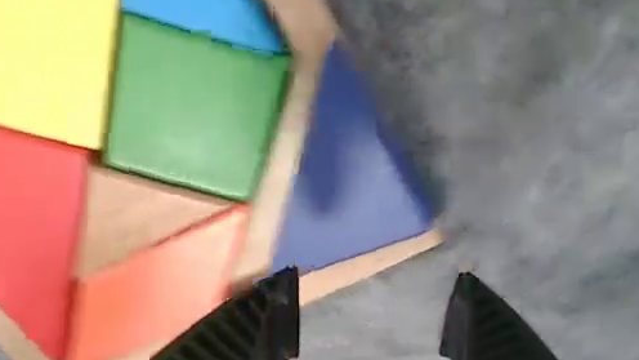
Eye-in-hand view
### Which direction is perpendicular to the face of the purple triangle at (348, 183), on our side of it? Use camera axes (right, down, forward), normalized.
[-0.08, 0.44, -0.89]

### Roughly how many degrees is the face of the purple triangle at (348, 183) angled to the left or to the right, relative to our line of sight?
2 degrees left

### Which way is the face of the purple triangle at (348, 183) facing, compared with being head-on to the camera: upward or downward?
down

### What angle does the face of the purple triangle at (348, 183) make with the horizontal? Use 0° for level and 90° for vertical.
1 degree

